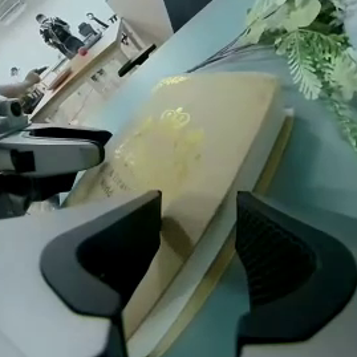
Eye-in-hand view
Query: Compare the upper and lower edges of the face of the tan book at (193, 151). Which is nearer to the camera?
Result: the lower edge
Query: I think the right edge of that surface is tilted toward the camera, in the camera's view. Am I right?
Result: yes
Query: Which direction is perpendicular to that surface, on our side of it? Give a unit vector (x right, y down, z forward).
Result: [-0.57, -0.36, -0.74]
